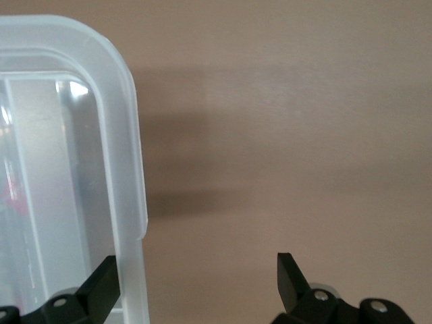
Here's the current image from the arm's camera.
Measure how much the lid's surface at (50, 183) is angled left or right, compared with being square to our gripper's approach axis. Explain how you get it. Normal (right, down, forward): (0.01, 0.18, -0.98)
Fingers: (0.00, -0.11, 0.99)
Result: 0 deg.
